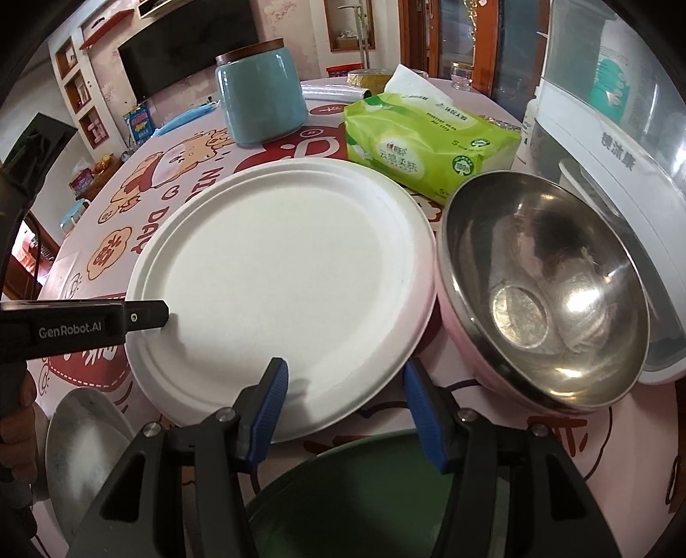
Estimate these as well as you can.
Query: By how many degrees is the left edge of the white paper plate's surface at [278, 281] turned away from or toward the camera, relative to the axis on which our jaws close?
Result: away from the camera by 6°
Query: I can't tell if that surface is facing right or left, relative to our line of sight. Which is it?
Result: left
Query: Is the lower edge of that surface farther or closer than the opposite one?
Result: closer
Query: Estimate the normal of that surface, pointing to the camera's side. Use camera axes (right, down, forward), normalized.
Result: (-0.11, -0.55, -0.83)
